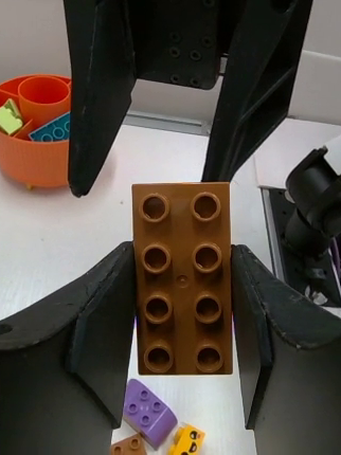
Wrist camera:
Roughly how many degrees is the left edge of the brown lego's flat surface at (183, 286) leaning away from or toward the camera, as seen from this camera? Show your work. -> Normal (right, down, forward): (-0.12, 0.01, -0.99)
Result: 5° away
